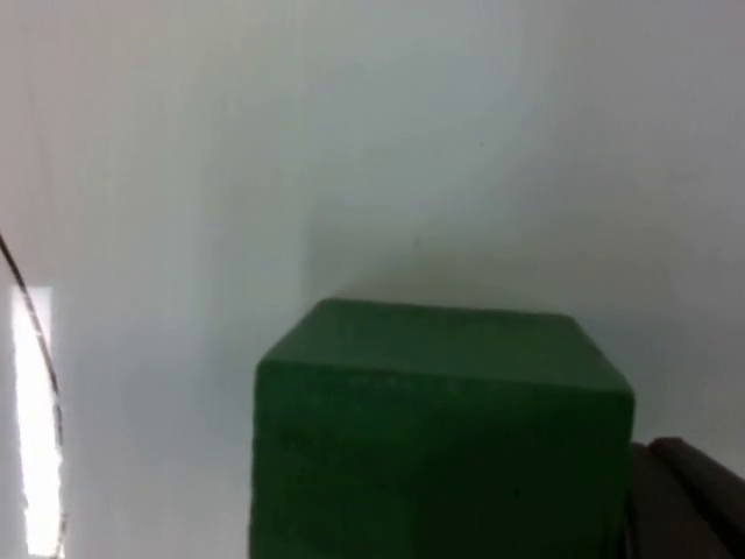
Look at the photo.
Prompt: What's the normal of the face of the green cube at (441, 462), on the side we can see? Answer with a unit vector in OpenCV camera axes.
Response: x=-0.13, y=0.05, z=-0.99

